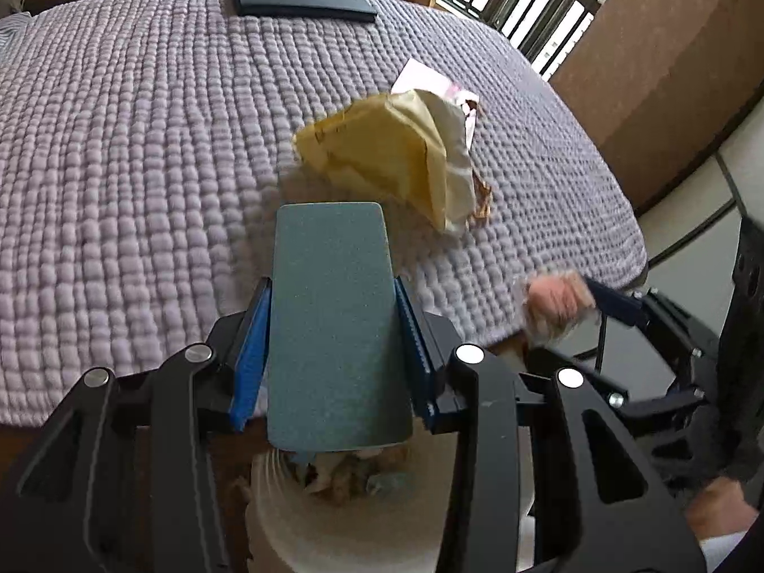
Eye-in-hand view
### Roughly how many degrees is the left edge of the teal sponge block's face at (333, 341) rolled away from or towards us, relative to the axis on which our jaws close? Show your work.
Normal (right, down, forward): (0.12, -0.42, -0.90)
Line between the fingertips: (0.99, -0.01, 0.16)
Result: 1° away.

